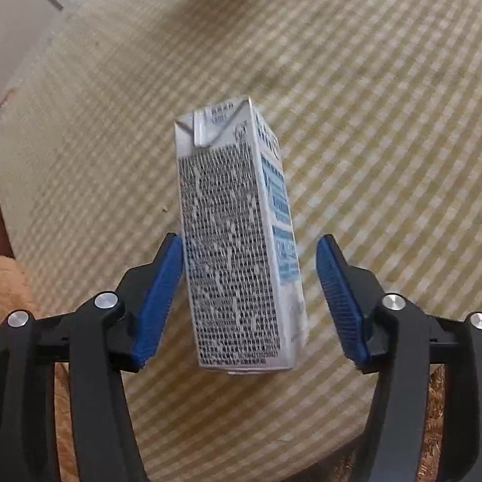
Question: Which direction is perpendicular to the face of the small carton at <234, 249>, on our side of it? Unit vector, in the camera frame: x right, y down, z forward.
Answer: x=-0.33, y=-0.04, z=-0.94

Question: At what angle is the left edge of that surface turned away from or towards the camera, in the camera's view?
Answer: 20 deg away

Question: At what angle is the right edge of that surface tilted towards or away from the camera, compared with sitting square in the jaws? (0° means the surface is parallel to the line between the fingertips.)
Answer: 18 deg towards

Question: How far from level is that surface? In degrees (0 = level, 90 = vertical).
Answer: 2 deg

